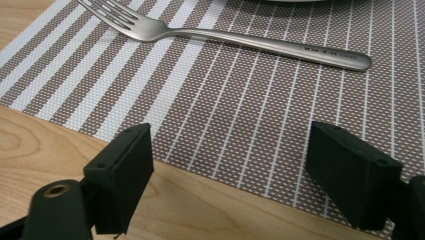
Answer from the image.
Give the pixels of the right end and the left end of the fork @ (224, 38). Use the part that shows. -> (371, 62) and (77, 16)
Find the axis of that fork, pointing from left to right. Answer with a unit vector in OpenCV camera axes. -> x=0.94, y=0.24, z=-0.23
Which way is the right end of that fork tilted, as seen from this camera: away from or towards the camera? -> towards
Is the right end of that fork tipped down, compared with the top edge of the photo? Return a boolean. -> true
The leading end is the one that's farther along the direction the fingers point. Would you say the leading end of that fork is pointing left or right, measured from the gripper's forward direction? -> left
